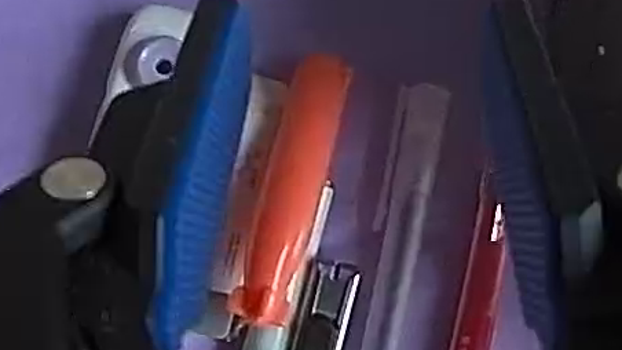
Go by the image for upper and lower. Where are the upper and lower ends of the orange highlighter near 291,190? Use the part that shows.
327,53 and 255,326
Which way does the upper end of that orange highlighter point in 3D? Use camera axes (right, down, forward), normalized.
x=0.23, y=-0.91, z=0.34
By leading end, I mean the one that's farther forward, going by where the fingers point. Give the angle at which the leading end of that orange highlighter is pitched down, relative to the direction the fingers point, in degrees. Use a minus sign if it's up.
-29
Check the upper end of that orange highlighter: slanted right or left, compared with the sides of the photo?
right
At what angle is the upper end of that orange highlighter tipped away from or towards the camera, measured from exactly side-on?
away by 19°
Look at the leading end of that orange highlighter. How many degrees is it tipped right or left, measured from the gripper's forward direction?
right by 13°
